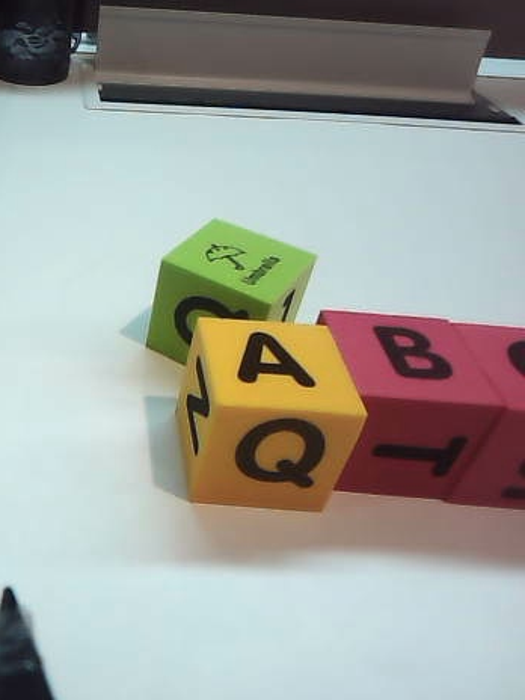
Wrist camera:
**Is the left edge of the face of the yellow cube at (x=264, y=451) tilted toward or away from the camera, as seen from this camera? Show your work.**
Normal (right, down, forward): x=0.15, y=0.61, z=-0.78
Result: Toward.

